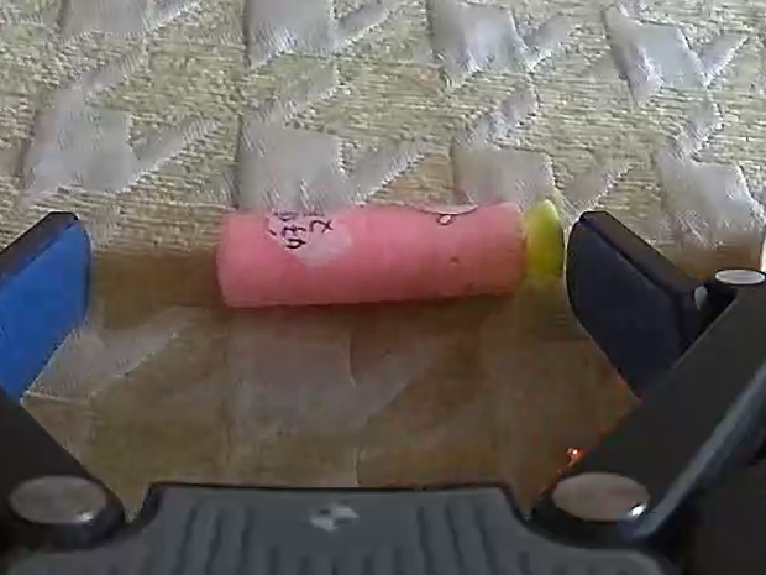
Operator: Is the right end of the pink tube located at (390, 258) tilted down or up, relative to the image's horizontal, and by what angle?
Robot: 3° up
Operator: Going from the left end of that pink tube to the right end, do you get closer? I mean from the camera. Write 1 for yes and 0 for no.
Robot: 0
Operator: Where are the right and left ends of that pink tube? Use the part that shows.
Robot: (565, 244) and (214, 265)
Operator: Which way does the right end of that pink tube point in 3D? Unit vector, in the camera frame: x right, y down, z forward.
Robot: [0.98, -0.06, 0.17]
